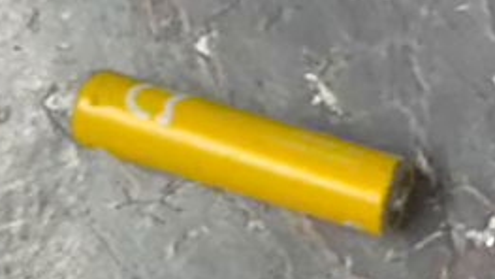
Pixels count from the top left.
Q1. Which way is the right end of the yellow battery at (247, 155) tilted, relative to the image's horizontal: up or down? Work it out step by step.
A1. Ends: right (406, 201); left (73, 105)
Result: down

